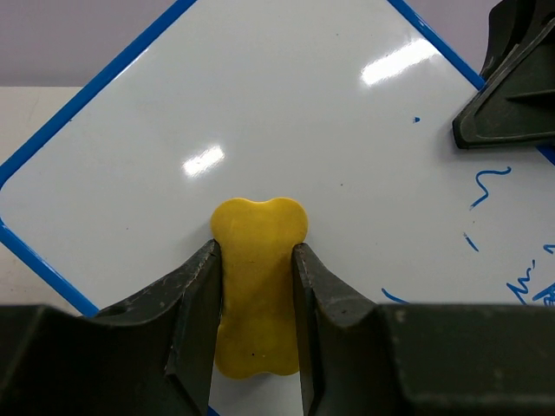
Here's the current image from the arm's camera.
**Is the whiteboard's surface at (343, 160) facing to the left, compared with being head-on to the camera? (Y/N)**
N

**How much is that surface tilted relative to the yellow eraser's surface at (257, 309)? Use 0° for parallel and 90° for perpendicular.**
5 degrees

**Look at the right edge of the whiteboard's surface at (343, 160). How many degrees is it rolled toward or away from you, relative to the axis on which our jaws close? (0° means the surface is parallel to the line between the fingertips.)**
Away by 4 degrees

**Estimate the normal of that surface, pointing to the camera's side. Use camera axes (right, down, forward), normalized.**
x=0.09, y=-0.05, z=-0.99

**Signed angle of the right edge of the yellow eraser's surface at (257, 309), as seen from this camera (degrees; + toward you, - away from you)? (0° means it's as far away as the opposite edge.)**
-2

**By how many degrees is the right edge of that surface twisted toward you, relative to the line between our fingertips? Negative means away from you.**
-4

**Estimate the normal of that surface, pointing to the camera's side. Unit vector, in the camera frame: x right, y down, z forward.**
x=0.09, y=0.04, z=-1.00

